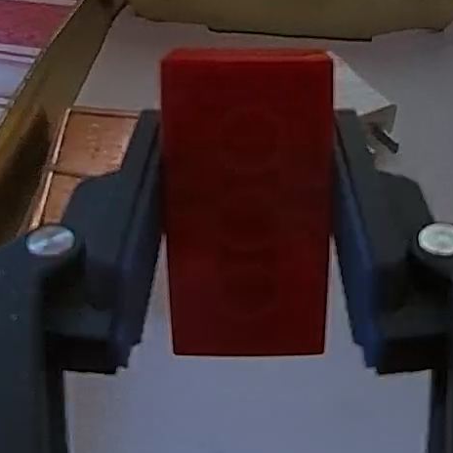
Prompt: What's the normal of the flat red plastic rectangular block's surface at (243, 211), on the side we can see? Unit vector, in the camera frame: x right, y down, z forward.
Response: x=-0.02, y=0.42, z=-0.91

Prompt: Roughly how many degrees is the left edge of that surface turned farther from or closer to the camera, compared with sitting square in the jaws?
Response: 0 degrees

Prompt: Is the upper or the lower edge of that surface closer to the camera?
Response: The upper edge

